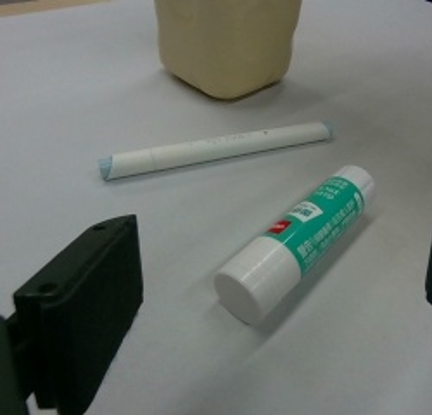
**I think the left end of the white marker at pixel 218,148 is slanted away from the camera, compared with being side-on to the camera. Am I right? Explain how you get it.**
Ends: left 100,169; right 332,128
Axis, right to left (right, down, forward): (-0.94, 0.22, -0.25)
Result: No.

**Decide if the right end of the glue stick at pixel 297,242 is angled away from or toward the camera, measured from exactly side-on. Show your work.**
Ends: right 368,175; left 227,309
Axis, left to right (right, down, forward): (0.71, -0.51, 0.49)
Result: Away.

